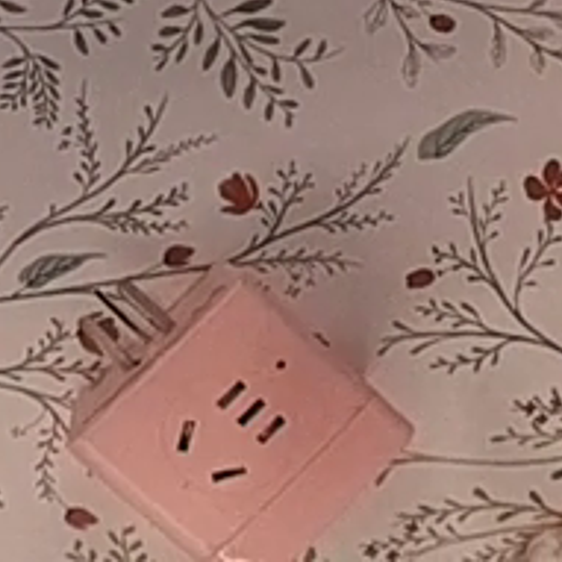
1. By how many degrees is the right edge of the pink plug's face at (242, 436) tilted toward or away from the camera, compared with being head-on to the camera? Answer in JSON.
{"direction": "away", "degrees": 6}
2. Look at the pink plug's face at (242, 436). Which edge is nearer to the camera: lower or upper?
upper
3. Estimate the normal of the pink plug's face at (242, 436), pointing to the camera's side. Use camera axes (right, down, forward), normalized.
x=0.14, y=0.08, z=-0.99
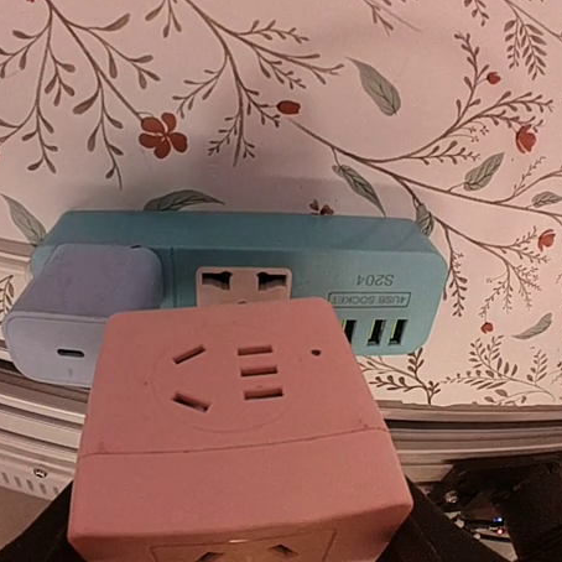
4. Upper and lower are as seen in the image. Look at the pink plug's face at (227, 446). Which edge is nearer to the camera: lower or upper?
lower
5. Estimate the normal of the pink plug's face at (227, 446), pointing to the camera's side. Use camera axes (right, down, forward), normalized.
x=0.04, y=-0.81, z=-0.58
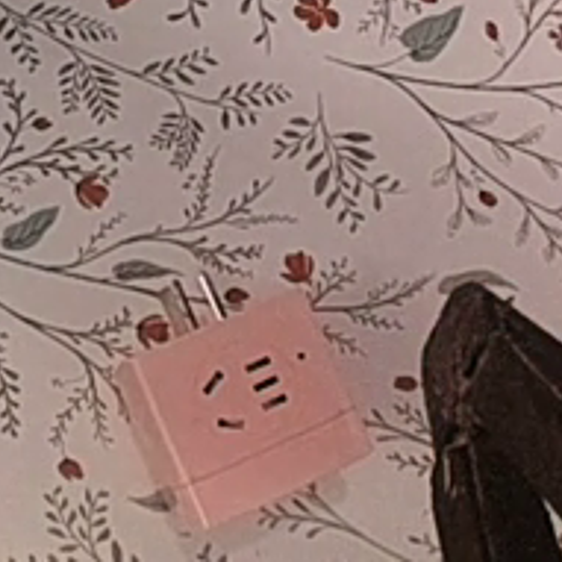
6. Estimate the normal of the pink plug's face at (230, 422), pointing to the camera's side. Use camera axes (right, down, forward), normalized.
x=0.17, y=-0.16, z=-0.97
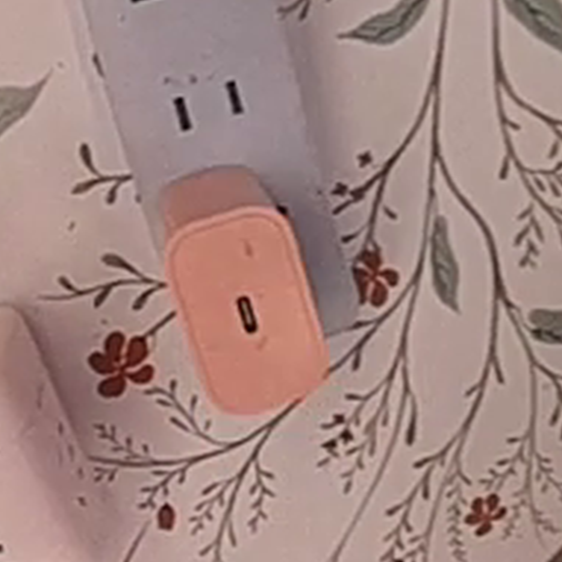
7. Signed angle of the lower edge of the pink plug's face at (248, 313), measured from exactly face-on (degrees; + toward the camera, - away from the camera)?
-19
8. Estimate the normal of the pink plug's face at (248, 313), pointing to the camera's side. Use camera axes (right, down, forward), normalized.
x=0.11, y=0.29, z=-0.95
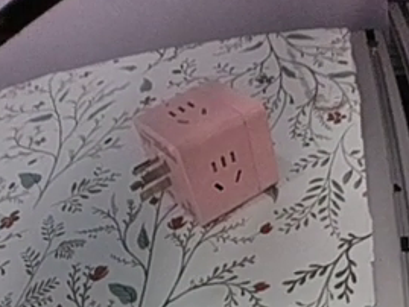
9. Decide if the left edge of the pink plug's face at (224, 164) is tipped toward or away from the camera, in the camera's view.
toward
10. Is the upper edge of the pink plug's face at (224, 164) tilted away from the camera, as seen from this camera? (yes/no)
no
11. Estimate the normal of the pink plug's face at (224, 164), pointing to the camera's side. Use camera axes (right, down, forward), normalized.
x=0.49, y=0.36, z=-0.79
